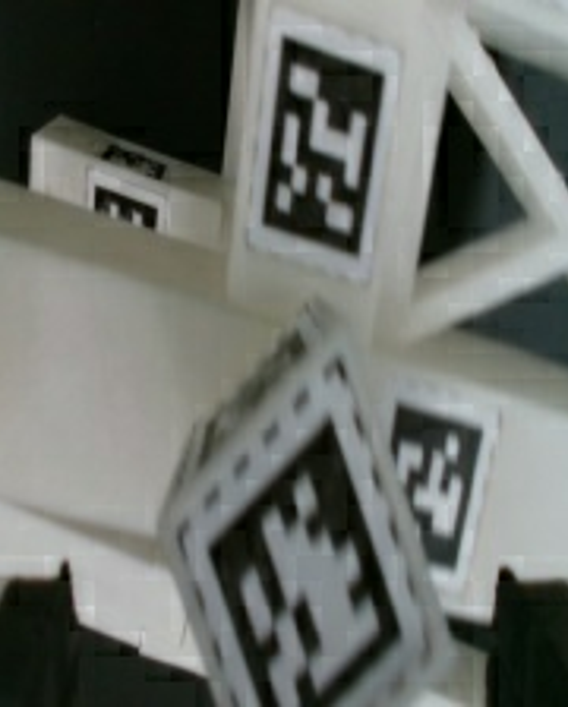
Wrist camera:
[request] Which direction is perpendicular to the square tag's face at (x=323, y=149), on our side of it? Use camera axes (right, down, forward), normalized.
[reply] x=0.13, y=0.31, z=-0.94
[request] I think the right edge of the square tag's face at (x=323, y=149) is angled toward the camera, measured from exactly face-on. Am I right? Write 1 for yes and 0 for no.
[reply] 0
